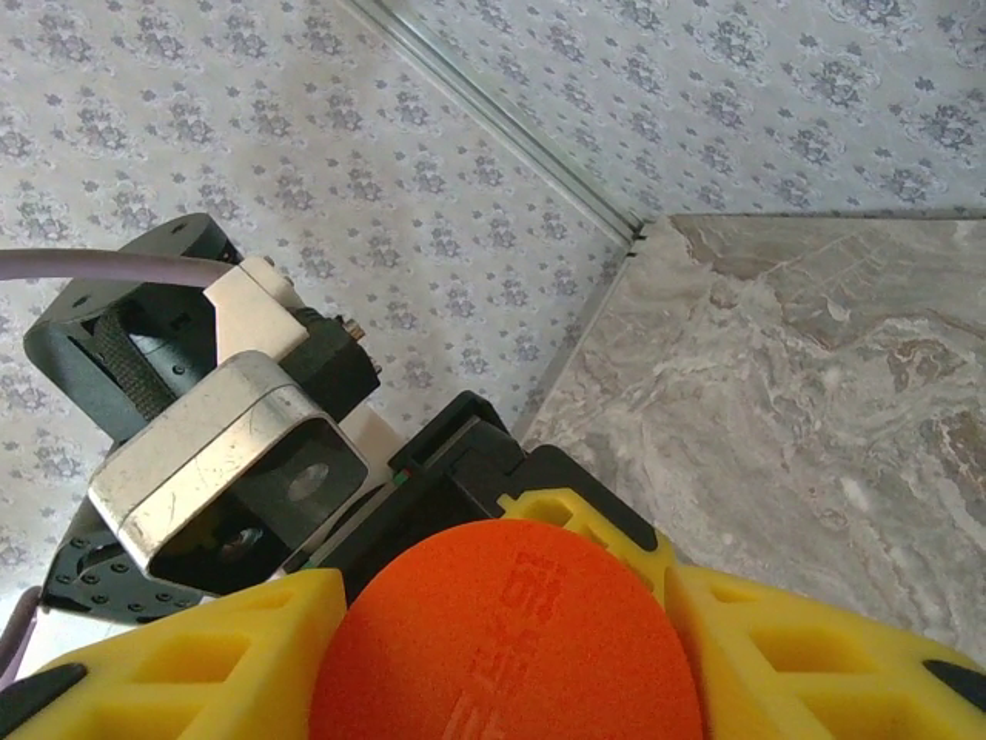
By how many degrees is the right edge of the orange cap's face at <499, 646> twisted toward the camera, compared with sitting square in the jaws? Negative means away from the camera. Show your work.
Normal (right, down, forward): x=-0.06, y=-0.61, z=-0.79
Line between the fingertips: x=1.00, y=-0.02, z=-0.01
Result: 2
